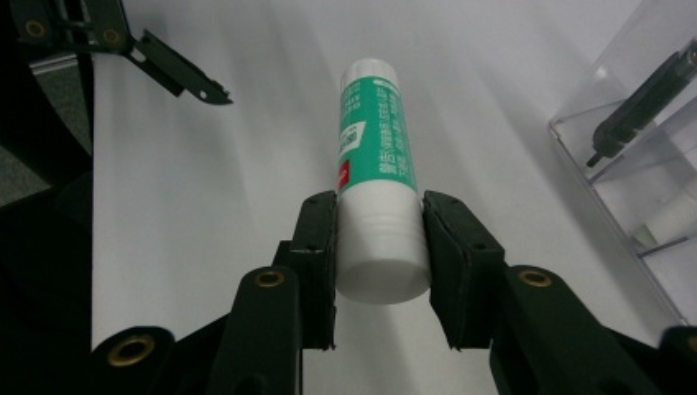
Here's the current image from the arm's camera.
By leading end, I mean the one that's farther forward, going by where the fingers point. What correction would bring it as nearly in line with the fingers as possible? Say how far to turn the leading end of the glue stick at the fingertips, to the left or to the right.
Turn it 1 degree right
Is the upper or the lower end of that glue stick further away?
Upper
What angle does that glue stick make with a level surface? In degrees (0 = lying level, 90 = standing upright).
14 degrees
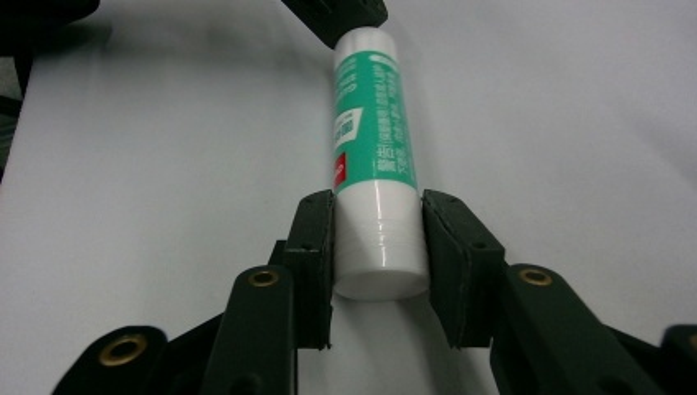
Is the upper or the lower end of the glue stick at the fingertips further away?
Upper
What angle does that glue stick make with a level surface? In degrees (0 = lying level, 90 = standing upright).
3 degrees
